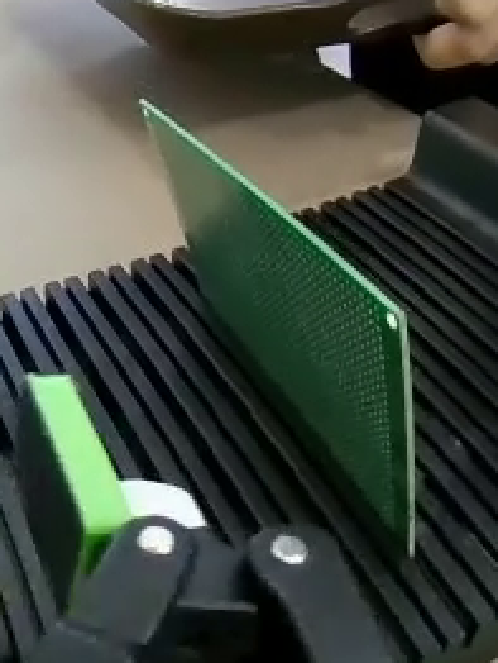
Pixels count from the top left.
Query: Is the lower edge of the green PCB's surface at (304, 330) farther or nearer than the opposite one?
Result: Farther
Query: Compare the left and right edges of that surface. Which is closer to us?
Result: Right
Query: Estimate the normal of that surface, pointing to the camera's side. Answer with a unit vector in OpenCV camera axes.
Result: x=-0.86, y=0.45, z=-0.24
